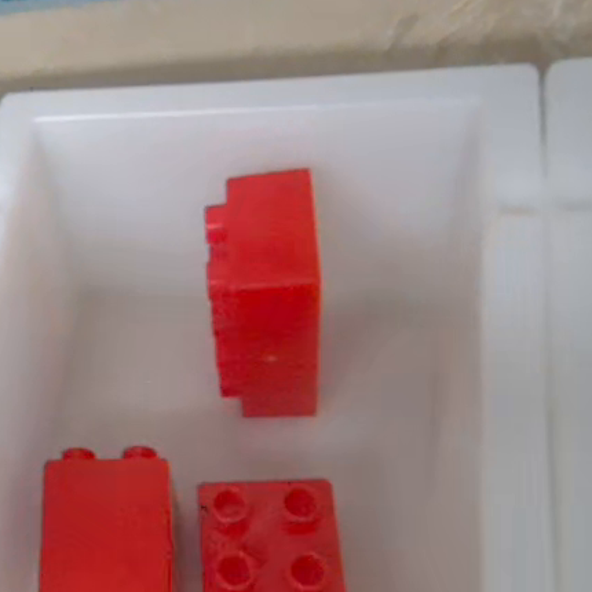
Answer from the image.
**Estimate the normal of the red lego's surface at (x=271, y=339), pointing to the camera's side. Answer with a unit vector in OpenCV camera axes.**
[0.00, 0.84, -0.55]

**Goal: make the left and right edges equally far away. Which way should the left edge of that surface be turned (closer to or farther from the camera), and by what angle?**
Turn it closer to the camera by 2°.

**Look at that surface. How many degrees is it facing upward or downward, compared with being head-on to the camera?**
Down by 59°.

